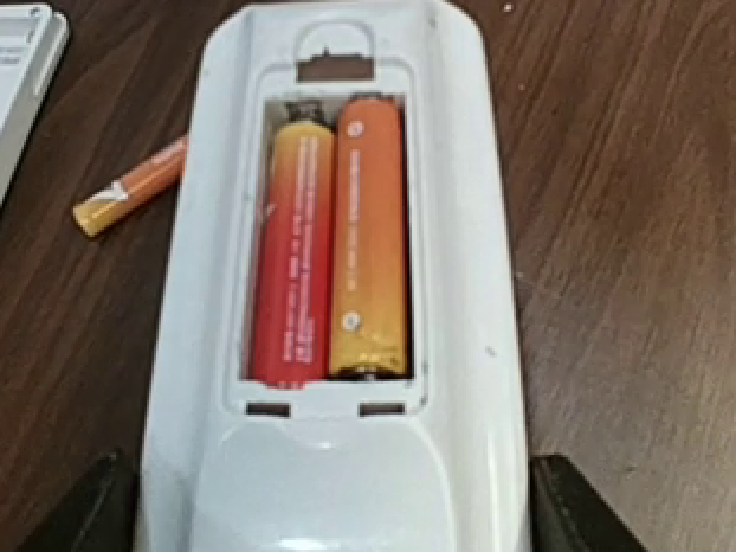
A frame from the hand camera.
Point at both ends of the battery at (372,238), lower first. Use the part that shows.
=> (370,378) and (372,98)
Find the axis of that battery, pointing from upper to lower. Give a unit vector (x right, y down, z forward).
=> x=-0.01, y=0.89, z=-0.46
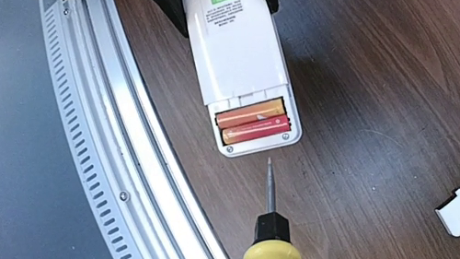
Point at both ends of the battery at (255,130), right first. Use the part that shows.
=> (289,121) and (222,138)
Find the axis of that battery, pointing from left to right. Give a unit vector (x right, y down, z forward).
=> x=0.92, y=-0.23, z=-0.31
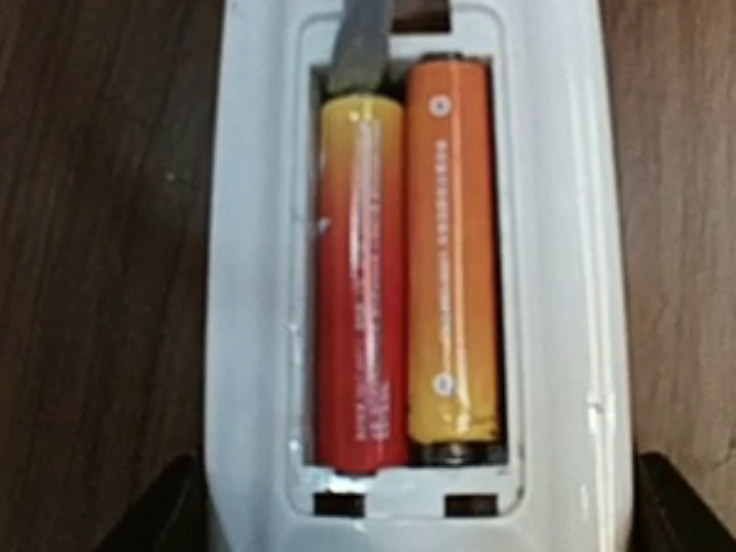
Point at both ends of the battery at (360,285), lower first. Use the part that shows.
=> (360,474) and (363,96)
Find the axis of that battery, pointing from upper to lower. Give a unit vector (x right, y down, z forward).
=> x=-0.01, y=0.99, z=-0.14
